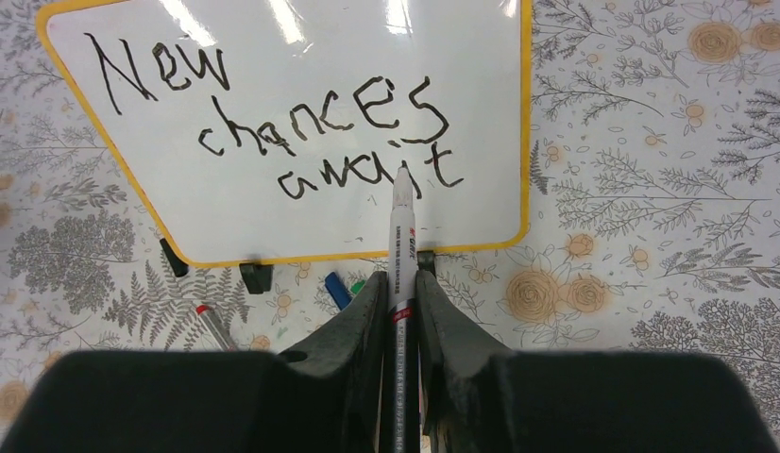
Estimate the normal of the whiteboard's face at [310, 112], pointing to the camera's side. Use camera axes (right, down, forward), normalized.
(-0.12, 0.59, -0.80)

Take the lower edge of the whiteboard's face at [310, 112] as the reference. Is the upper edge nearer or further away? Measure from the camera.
Nearer.

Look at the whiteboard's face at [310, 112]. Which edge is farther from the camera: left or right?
The left edge.

